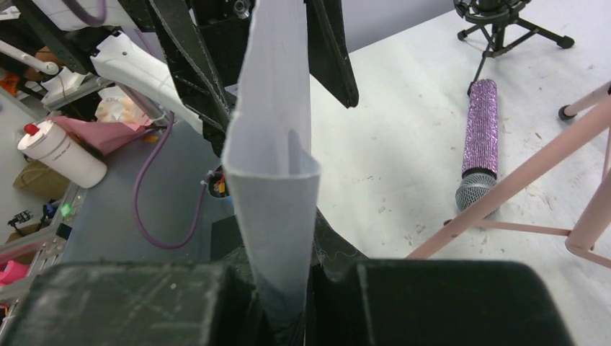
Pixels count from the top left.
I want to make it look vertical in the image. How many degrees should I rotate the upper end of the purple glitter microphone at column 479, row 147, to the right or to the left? Turn it left by 7 degrees.
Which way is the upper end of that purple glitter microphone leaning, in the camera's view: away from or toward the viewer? Away.
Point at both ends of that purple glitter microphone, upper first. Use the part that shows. column 487, row 79 and column 471, row 212
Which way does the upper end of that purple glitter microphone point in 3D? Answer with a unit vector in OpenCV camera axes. (0.39, -0.75, 0.54)
